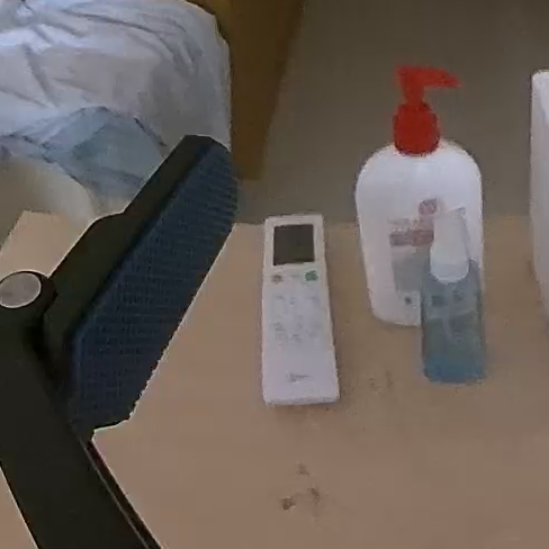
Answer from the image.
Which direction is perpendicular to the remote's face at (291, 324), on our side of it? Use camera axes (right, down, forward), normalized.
x=-0.14, y=-0.72, z=-0.68

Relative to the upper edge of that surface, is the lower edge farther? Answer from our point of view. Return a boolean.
False

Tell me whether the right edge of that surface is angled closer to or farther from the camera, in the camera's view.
Closer to the camera

